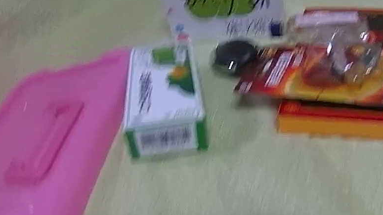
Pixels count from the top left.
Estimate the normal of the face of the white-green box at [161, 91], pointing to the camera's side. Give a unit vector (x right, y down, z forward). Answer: (-0.12, -0.78, -0.61)
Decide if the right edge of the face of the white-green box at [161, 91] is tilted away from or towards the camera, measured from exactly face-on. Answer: Towards.
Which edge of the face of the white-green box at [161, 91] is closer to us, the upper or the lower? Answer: Lower.
